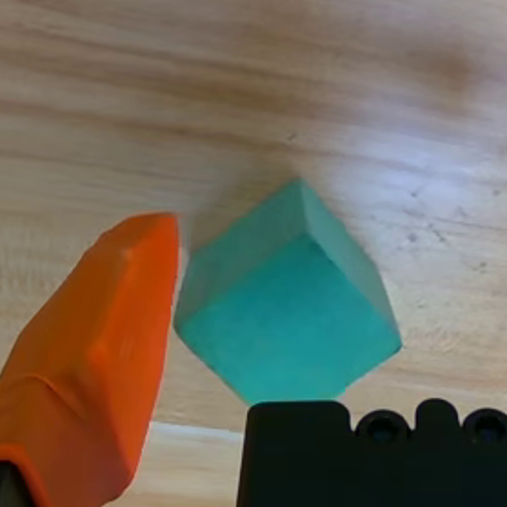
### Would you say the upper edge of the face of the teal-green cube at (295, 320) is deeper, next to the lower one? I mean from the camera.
No.

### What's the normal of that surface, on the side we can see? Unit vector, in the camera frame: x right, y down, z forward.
(-0.02, 0.40, -0.92)

